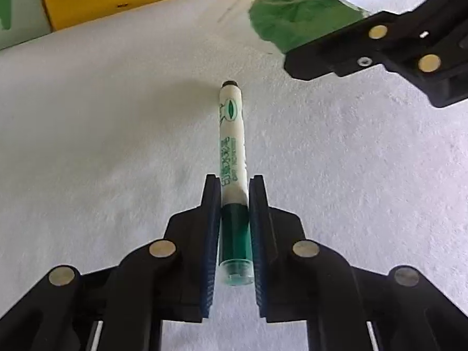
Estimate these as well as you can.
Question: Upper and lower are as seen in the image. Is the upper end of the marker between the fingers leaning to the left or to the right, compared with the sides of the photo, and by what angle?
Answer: Left by 2 degrees.

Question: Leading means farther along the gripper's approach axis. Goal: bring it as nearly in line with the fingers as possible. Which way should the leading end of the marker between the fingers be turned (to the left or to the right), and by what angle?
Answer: Turn it right by 2 degrees.

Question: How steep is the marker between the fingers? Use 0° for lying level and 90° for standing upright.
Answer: 20 degrees.

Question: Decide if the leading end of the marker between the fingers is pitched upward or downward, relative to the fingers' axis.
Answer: Up.

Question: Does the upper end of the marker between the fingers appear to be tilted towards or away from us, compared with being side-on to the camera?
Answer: Away.

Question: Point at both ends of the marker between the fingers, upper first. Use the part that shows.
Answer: (230, 80) and (238, 286)

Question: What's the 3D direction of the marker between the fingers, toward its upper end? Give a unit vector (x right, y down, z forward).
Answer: x=-0.03, y=-0.79, z=0.61

